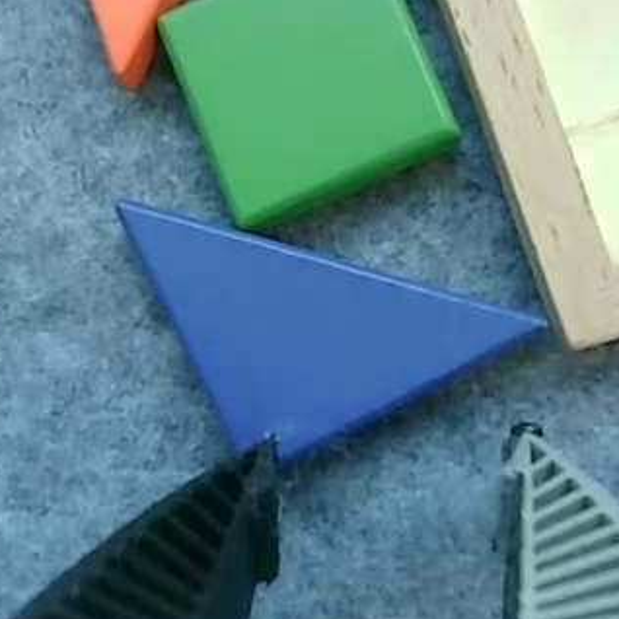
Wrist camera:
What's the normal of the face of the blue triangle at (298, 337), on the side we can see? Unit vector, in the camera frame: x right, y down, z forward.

(-0.11, -0.11, -0.99)

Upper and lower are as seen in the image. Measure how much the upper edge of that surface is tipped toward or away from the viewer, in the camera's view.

4 degrees away

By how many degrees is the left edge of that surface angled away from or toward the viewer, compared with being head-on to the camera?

7 degrees away

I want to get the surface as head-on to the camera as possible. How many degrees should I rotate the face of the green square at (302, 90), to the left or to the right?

turn it 7 degrees right

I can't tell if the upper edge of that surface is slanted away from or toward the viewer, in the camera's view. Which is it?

away

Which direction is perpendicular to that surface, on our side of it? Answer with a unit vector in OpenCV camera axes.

(-0.10, -0.12, -0.99)

